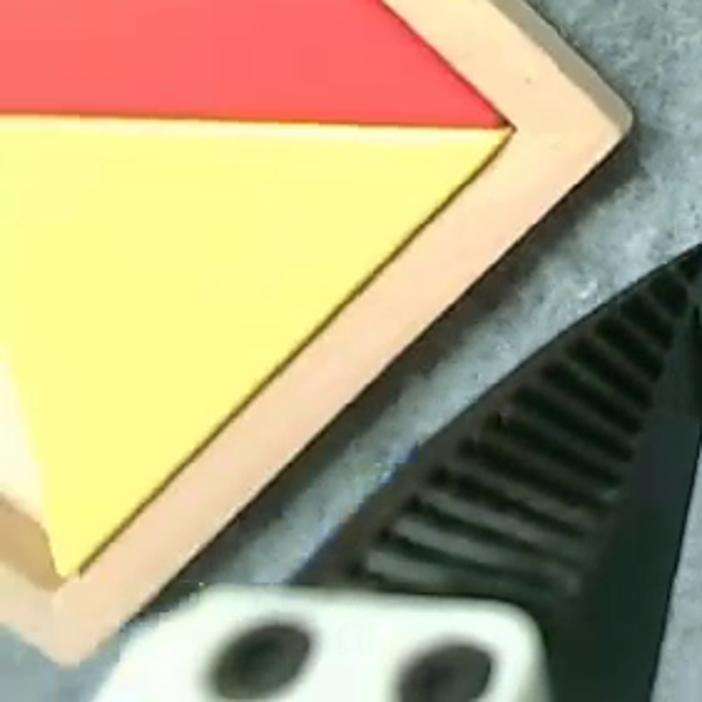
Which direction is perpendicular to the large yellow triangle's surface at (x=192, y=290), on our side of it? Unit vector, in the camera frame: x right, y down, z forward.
x=-0.39, y=0.47, z=-0.79
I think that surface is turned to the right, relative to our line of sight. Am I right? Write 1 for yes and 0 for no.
0
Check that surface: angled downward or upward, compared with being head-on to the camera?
down
